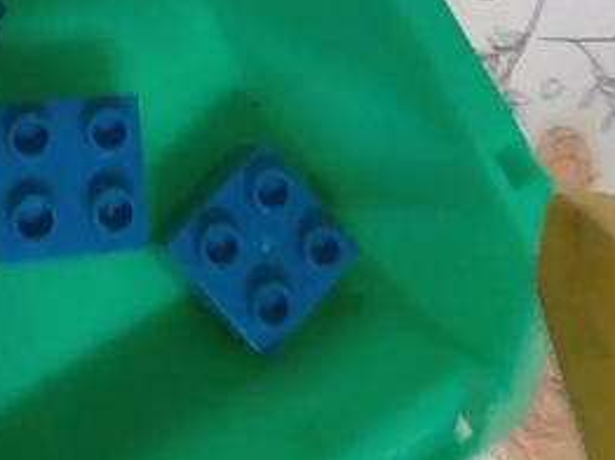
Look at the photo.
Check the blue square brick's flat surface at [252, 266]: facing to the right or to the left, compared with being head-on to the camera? Right
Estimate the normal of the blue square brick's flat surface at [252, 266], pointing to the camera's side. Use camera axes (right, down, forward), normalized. x=0.34, y=0.06, z=-0.94
